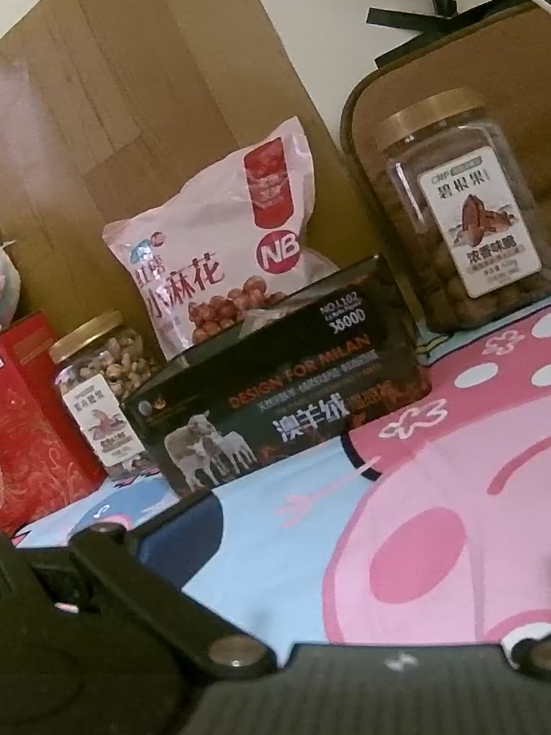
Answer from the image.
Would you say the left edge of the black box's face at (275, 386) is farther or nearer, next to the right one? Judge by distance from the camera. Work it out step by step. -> Normal (right, down, forward): [-0.22, 0.31, -0.92]
Result: farther
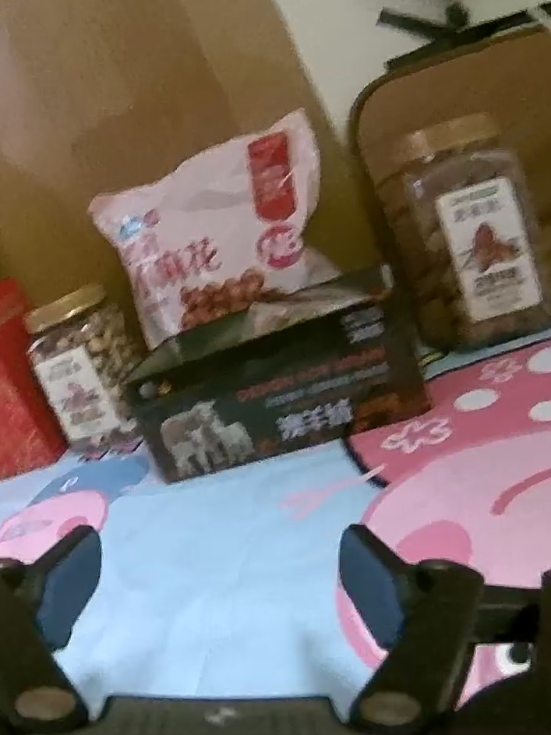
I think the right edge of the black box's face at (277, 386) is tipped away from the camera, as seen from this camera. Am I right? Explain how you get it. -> Normal (right, down, forward): [-0.15, 0.31, -0.94]
Result: nope
